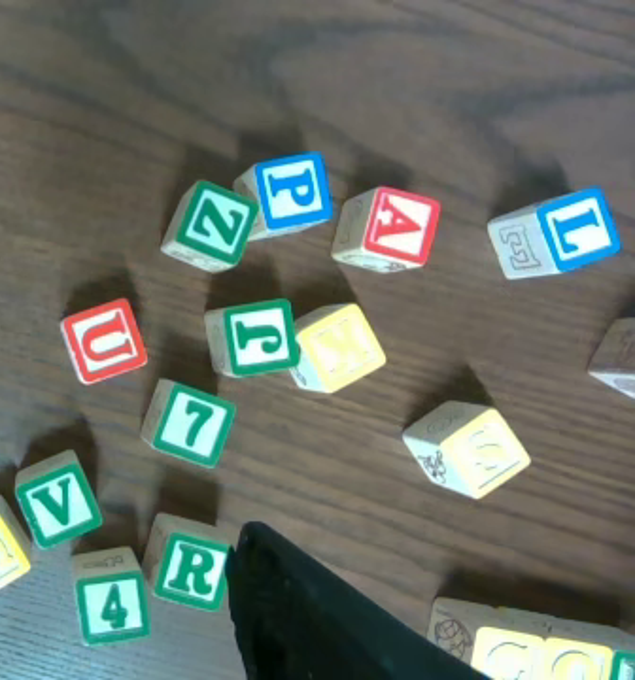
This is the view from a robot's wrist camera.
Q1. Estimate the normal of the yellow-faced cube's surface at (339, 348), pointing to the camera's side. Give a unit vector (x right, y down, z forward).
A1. x=0.41, y=0.01, z=-0.91

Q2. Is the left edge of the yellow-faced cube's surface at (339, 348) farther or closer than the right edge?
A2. Closer.

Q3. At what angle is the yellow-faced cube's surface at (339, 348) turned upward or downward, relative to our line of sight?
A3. 1° down.

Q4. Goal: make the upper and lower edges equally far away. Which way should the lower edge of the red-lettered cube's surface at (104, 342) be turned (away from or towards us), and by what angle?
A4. 0°.

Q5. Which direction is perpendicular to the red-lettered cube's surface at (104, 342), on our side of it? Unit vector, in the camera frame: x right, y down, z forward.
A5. x=0.41, y=-0.01, z=-0.91

